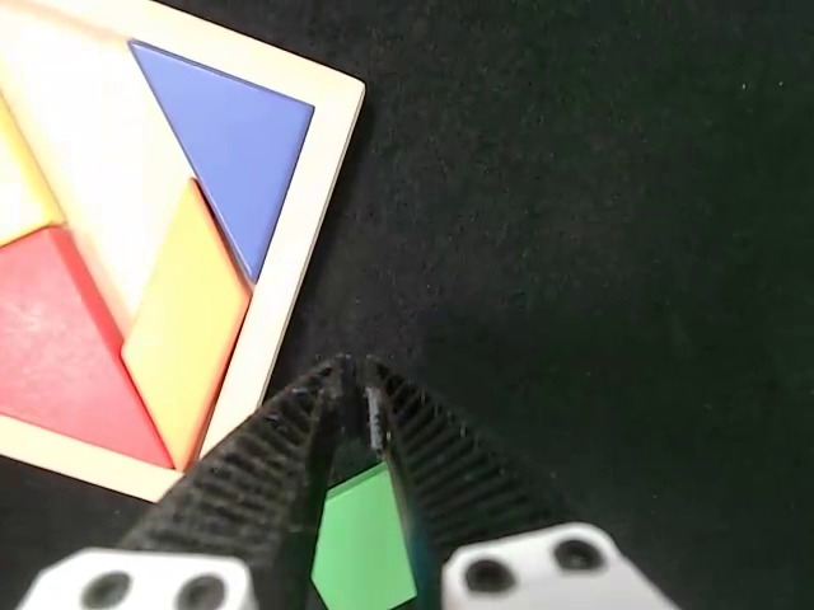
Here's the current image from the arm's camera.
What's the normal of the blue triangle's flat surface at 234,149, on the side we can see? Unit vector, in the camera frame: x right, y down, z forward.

[0.05, 0.05, -1.00]

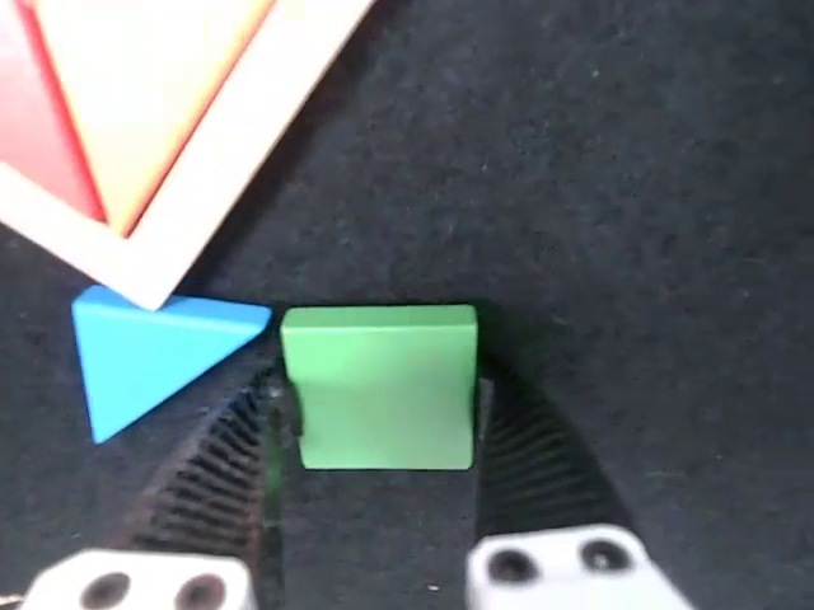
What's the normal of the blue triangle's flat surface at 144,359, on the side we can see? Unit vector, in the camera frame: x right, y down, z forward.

[-0.01, 0.50, -0.87]

